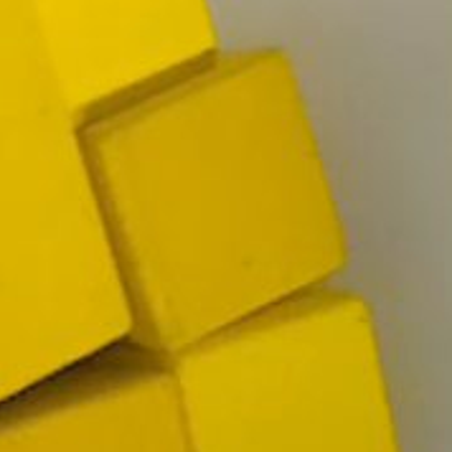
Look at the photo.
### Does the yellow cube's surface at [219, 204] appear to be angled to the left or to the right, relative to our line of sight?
right

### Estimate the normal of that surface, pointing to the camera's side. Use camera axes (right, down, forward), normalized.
x=0.71, y=-0.01, z=-0.71

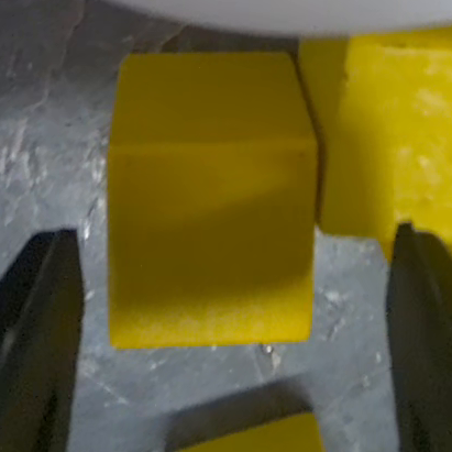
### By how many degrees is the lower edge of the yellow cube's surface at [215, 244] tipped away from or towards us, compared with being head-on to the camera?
34 degrees away

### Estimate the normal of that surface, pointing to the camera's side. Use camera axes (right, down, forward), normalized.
x=0.05, y=0.54, z=-0.84

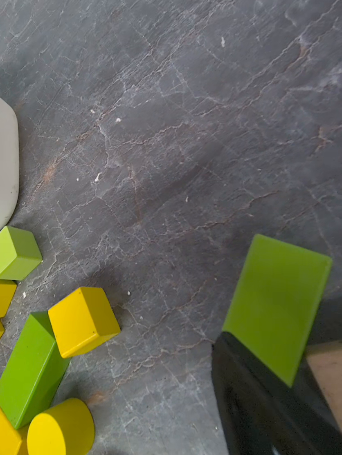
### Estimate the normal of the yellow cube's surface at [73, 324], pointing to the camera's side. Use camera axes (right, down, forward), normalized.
x=-0.28, y=-0.18, z=-0.94

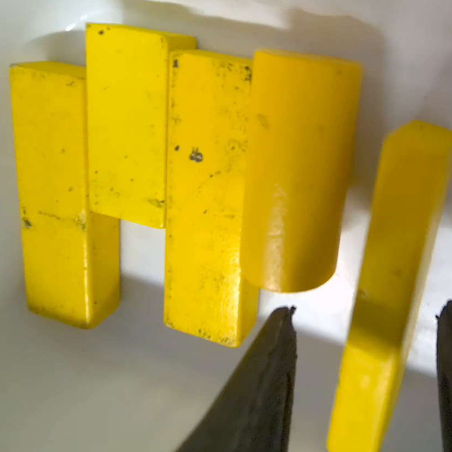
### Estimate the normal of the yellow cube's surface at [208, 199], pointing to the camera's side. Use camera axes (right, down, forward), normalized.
x=-0.49, y=0.40, z=-0.78

